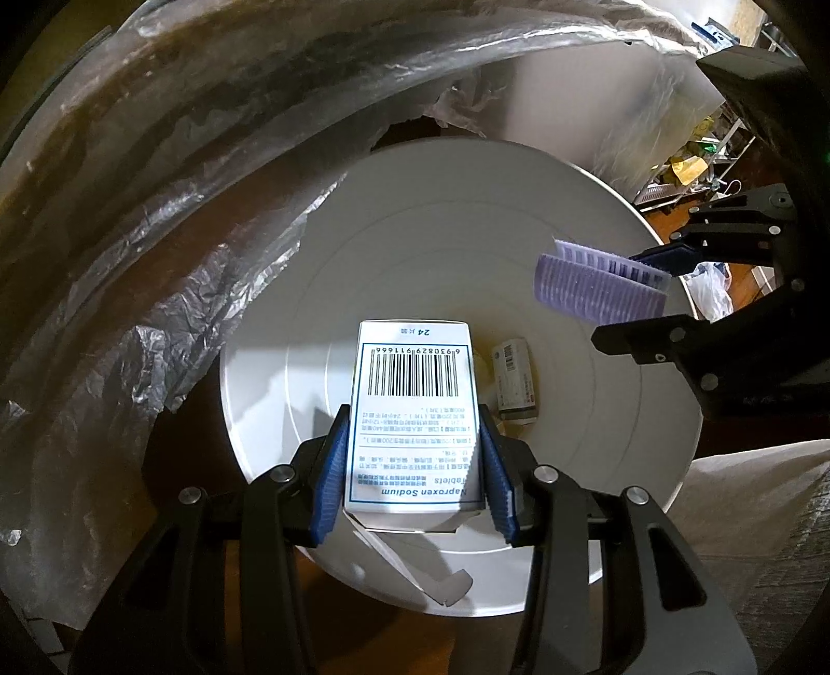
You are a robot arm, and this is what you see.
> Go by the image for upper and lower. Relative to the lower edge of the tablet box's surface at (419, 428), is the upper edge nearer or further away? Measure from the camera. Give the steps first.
Normal (right, down, forward): (0.04, -0.56, -0.83)
Result: further away
